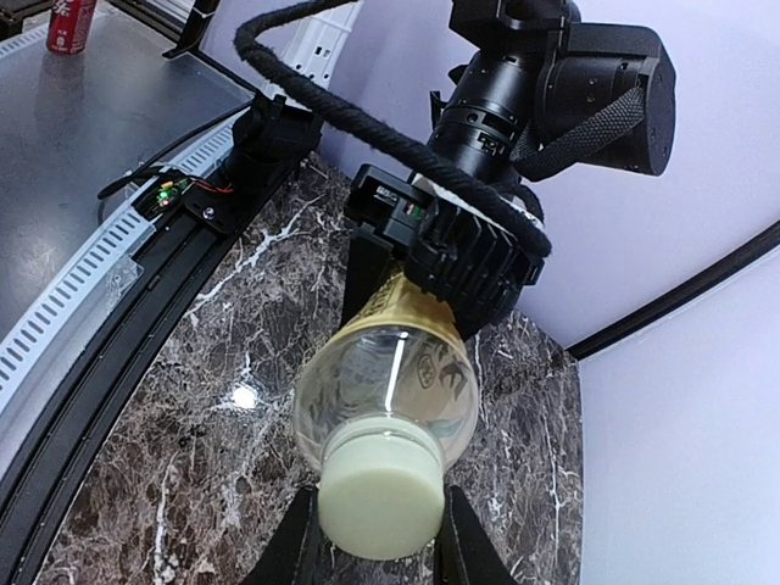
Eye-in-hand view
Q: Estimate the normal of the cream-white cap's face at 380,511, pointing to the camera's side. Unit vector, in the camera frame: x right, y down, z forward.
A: (0.01, 0.08, -1.00)
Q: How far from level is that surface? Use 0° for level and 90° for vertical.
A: 52 deg
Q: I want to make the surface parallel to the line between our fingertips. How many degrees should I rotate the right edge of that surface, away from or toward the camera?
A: turn it away from the camera by 1 deg
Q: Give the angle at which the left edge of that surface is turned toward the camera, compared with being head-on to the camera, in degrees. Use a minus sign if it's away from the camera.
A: -1
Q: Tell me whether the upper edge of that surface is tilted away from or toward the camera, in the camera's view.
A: toward the camera
